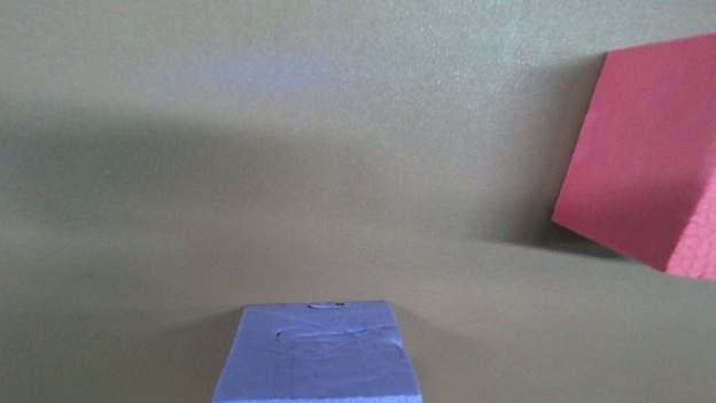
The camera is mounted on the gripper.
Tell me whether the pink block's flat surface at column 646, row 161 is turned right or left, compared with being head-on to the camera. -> Left.
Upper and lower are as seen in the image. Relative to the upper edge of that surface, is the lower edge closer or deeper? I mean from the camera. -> Closer.
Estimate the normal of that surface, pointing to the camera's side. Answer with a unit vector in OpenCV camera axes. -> (-0.96, -0.17, -0.23)
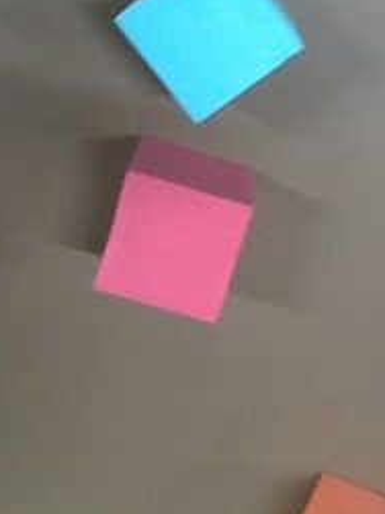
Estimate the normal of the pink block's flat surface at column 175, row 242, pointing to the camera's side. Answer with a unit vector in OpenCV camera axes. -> (-0.07, 0.40, -0.91)
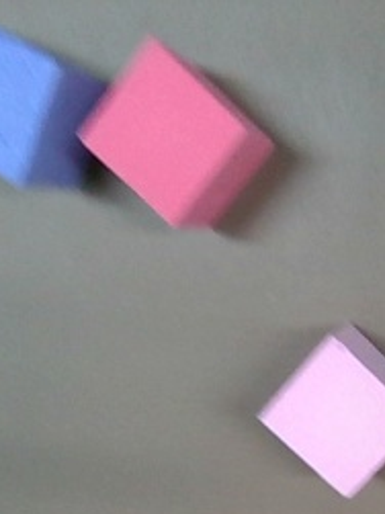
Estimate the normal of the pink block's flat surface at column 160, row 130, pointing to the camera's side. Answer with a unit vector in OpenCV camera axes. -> (-0.33, 0.03, -0.94)
